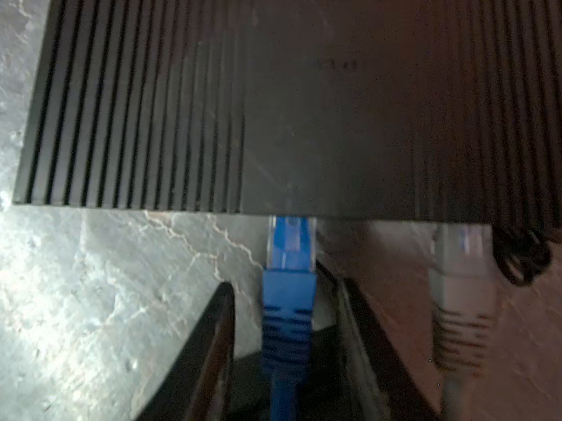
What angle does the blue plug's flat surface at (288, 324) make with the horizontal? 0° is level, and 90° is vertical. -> 11°.
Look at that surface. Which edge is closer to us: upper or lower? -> The upper edge.
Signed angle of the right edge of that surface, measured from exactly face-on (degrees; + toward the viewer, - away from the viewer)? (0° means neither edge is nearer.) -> 2
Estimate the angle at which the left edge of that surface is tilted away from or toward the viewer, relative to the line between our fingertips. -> Away from the viewer by 4°.
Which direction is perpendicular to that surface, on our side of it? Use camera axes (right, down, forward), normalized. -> (-0.06, 0.19, -0.98)
